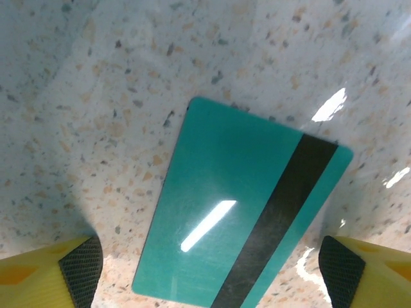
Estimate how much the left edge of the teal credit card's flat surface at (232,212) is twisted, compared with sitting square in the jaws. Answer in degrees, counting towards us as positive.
2
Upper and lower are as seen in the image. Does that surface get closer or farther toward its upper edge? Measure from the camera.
Closer.
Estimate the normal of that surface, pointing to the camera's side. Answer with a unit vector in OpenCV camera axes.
(0.02, 0.41, -0.91)
